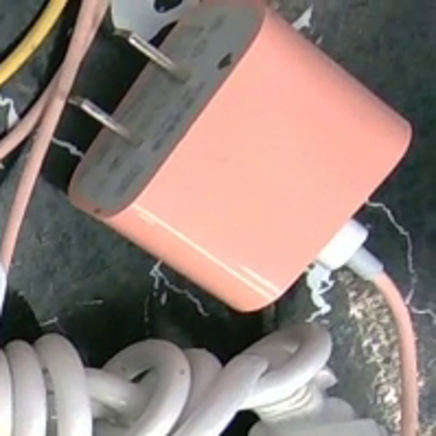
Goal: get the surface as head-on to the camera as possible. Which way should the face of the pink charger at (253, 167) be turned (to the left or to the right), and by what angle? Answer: turn it left by 34°
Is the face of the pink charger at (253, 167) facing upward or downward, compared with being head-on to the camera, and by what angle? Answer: down by 17°
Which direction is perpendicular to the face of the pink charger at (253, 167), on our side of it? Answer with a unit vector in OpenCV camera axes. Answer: [0.51, 0.28, -0.81]
